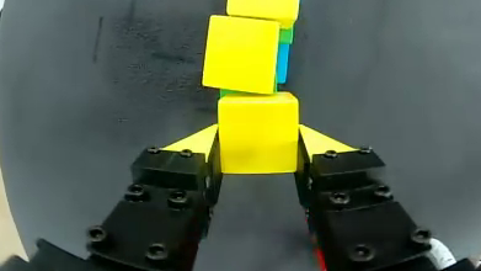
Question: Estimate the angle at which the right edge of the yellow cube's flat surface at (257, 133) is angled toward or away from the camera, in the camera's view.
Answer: 0 deg

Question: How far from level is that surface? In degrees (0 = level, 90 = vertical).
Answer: 1 deg

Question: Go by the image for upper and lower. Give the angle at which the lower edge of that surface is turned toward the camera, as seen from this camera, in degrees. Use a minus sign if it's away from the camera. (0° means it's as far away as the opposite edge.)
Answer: -16

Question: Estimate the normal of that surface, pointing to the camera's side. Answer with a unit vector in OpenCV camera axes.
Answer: (-0.07, 0.28, -0.96)

